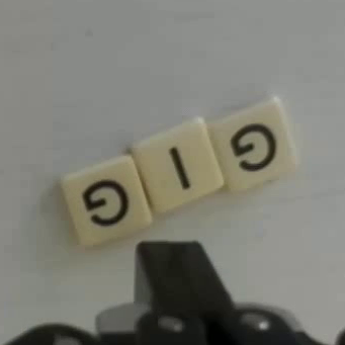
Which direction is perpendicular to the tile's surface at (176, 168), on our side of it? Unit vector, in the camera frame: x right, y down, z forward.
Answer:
(0.26, 0.25, -0.93)
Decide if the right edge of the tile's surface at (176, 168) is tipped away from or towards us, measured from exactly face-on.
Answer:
away
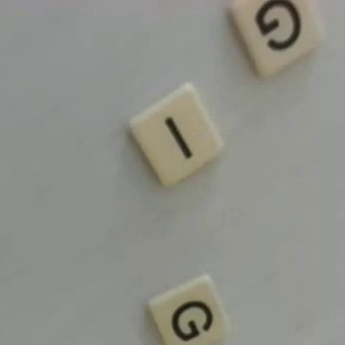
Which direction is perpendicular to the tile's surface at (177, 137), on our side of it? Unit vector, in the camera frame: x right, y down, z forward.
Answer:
(0.20, 0.15, -0.97)
